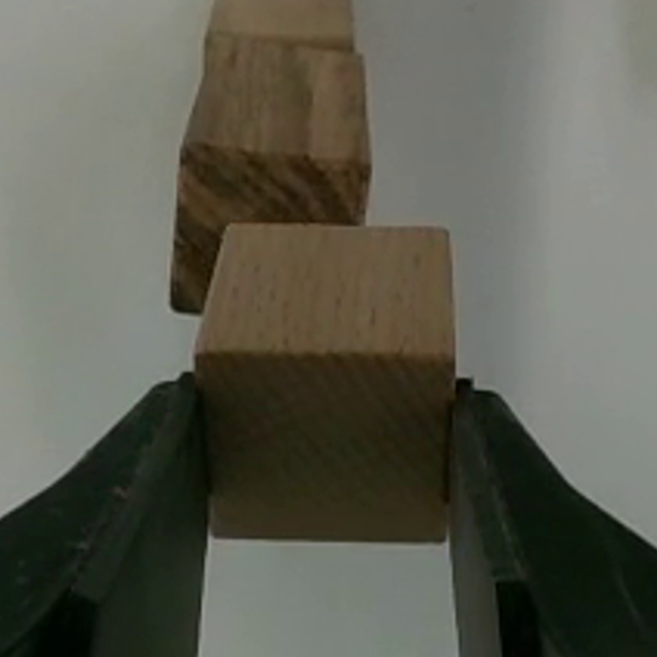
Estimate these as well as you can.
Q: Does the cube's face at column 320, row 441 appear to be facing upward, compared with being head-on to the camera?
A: no
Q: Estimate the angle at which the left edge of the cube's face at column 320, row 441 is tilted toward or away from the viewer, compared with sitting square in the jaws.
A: 1° away
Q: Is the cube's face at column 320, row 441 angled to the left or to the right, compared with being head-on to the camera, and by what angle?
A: 4° left
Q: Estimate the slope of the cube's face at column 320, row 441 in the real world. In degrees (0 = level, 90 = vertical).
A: 4°
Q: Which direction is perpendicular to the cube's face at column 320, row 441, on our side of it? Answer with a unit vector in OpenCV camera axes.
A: x=-0.05, y=0.55, z=-0.83
